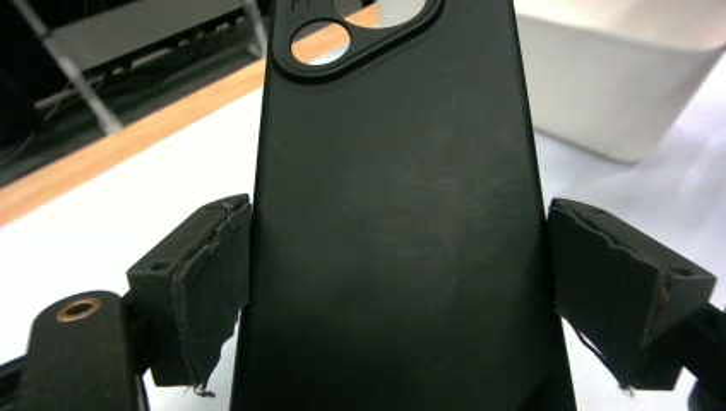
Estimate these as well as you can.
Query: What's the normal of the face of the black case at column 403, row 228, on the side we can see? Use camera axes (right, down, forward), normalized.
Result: [0.00, -0.29, -0.96]
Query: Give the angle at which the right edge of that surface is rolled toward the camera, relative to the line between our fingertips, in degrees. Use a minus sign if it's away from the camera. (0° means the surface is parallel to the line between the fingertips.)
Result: 0
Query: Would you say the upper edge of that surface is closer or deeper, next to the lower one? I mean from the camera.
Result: Deeper.
